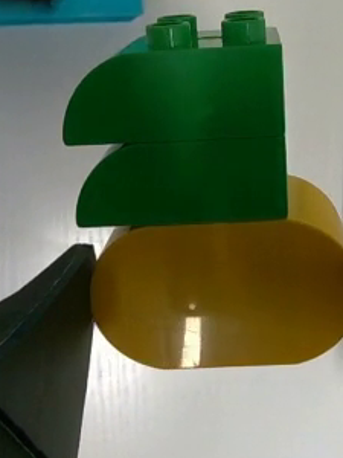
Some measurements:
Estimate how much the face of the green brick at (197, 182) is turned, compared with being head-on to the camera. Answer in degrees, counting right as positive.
-5
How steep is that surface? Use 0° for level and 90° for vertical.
20 deg
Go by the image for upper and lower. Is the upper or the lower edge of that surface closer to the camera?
the upper edge
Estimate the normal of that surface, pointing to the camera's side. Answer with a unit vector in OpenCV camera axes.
[-0.11, 0.40, -0.91]
